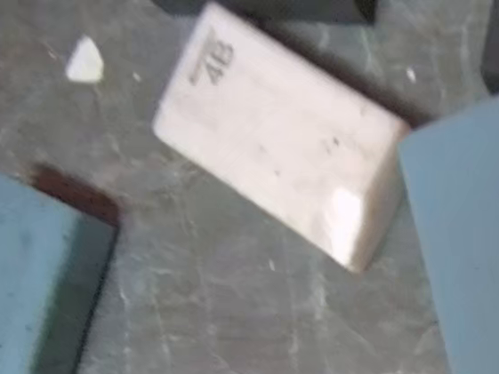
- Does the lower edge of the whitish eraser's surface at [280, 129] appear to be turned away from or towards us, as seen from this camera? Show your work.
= Normal (right, down, forward): [-0.60, -0.33, -0.73]
Result: Towards us.
